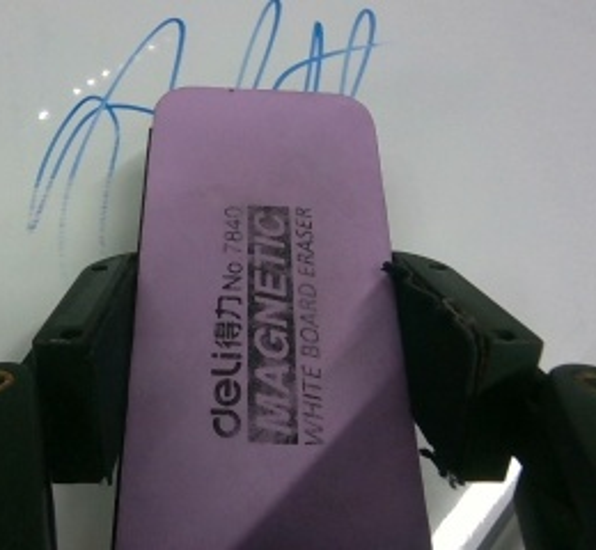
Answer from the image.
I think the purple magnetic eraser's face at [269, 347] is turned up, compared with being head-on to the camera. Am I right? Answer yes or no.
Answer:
Yes.
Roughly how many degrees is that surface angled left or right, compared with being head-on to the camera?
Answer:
8 degrees right.
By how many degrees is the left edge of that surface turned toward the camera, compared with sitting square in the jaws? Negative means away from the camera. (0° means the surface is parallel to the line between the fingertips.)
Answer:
2
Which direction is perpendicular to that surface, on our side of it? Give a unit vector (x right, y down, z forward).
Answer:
(0.18, -0.37, -0.91)
